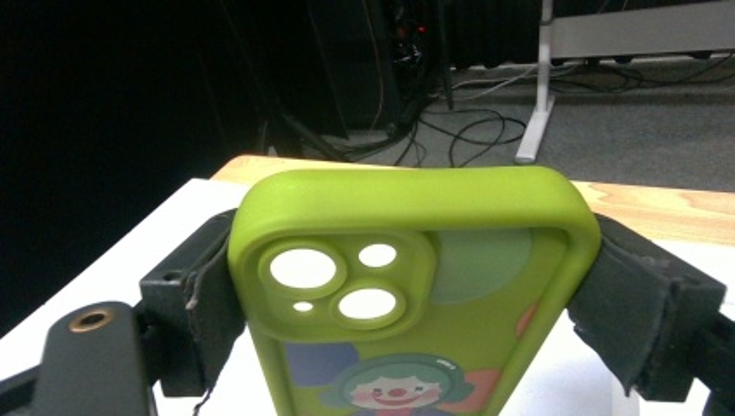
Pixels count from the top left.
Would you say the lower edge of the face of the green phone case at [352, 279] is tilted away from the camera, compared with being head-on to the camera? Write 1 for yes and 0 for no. 1
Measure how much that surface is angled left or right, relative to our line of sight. 3 degrees right
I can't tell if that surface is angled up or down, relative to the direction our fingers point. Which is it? Down
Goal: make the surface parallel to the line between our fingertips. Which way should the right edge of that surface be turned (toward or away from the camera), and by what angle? Turn it 4 degrees toward the camera
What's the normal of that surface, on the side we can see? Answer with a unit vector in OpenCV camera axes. (0.07, 0.61, -0.79)
